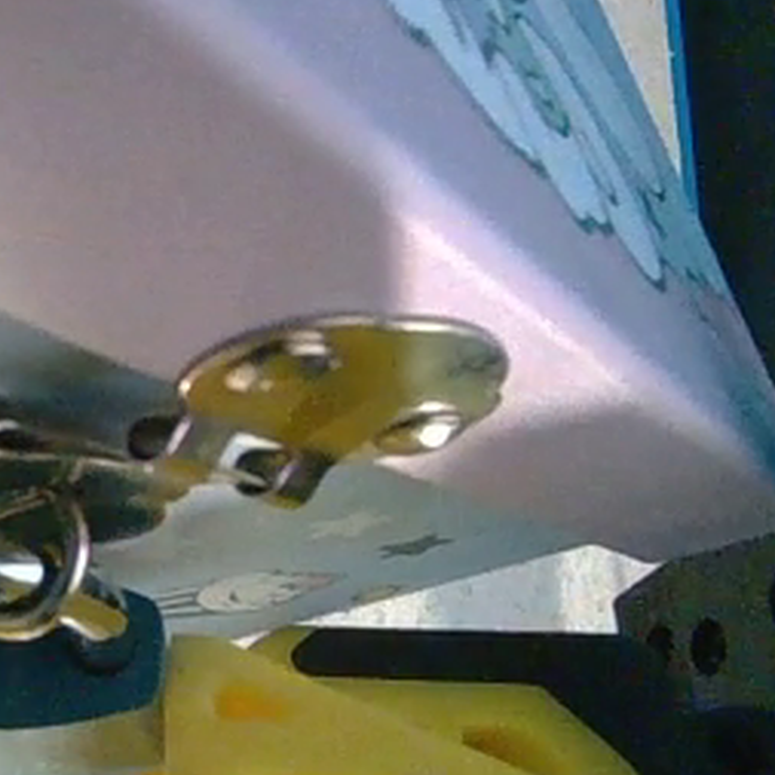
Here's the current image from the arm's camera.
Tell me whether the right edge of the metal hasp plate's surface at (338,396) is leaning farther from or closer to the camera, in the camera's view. farther
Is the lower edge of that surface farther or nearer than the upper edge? farther
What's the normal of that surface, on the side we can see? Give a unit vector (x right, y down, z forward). x=0.28, y=0.86, z=-0.42
